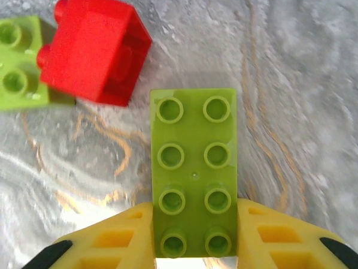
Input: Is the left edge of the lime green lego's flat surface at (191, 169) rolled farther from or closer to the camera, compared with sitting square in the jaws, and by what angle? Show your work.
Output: Normal (right, down, forward): [-0.05, 0.07, -1.00]
Line between the fingertips: [1.00, -0.02, -0.06]
Result: Closer by 1°
